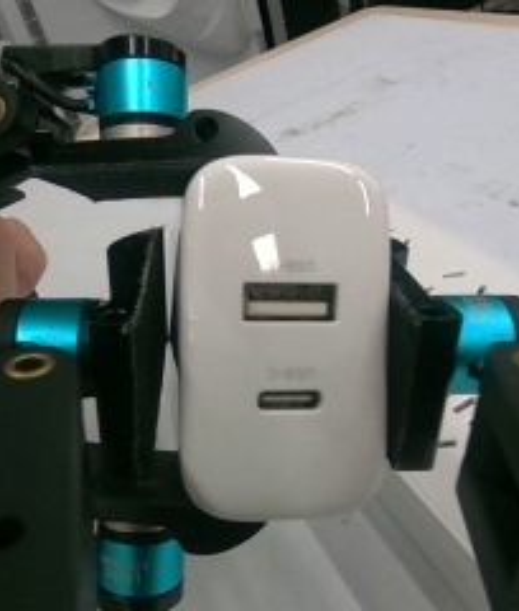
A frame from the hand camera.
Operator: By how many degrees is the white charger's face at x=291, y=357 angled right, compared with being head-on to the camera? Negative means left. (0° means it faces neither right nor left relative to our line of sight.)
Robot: 10
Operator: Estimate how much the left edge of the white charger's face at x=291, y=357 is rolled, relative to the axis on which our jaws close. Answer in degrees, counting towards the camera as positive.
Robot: 1
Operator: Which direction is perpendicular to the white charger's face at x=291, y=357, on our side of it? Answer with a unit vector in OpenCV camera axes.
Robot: x=0.12, y=0.05, z=-0.99
